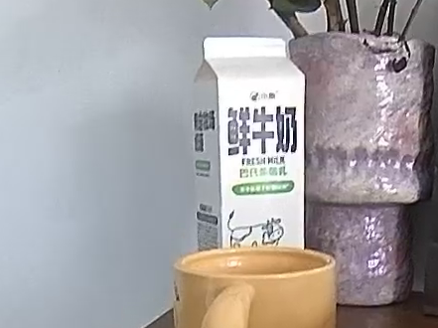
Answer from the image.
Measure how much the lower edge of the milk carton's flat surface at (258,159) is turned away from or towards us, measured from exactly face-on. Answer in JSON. {"direction": "away", "degrees": 1}
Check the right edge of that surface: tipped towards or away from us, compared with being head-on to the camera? away
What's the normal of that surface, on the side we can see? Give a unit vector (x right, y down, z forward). [0.32, 0.02, -0.95]
